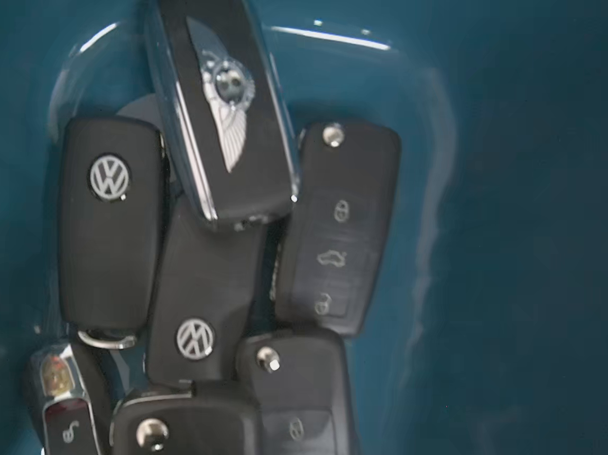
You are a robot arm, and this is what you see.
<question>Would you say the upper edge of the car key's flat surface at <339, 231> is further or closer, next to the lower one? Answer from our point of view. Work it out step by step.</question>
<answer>Normal (right, down, forward): (0.24, -0.16, -0.96)
Result: further</answer>
